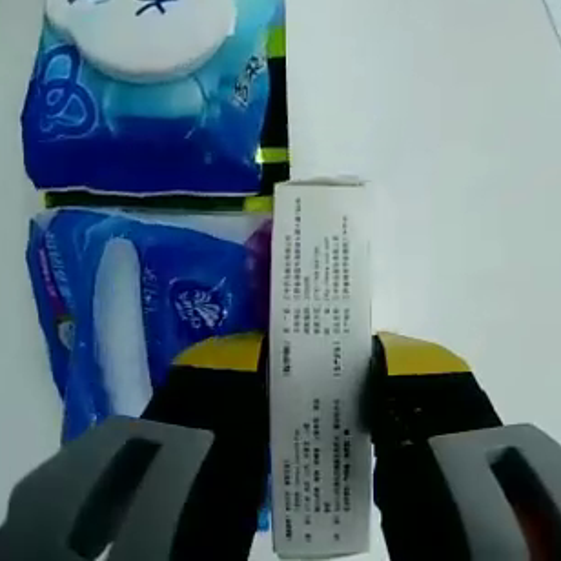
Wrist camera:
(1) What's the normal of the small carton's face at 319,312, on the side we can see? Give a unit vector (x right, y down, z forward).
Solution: [-0.07, 0.01, -1.00]
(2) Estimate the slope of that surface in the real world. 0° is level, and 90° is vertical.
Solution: 10 degrees.
